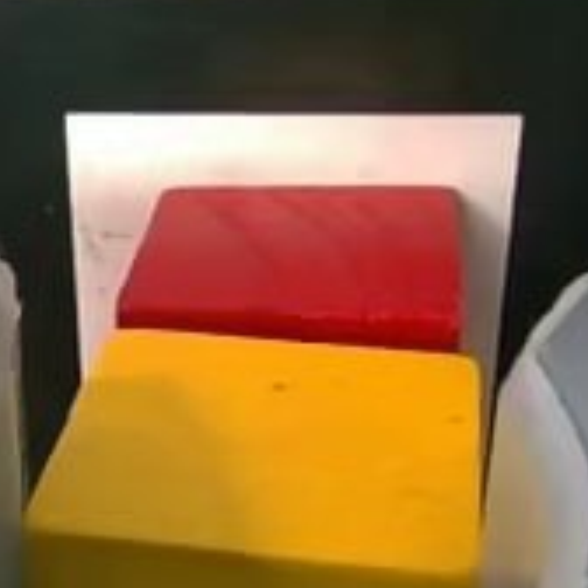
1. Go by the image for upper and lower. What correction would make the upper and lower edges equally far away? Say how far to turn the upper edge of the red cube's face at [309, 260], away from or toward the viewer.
Turn it 67 degrees toward the viewer
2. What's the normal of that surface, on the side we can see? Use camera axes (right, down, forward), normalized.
[0.01, -0.91, -0.42]
